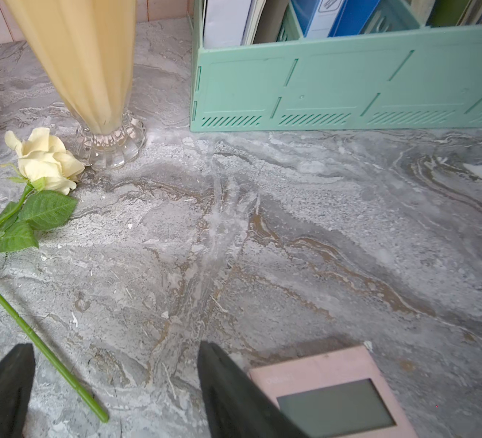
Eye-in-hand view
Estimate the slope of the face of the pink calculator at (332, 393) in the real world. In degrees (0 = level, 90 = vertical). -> 1 degree
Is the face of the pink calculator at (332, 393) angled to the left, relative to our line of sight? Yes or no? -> no
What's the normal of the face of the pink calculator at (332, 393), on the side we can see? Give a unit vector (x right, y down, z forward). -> [0.24, -0.47, -0.85]
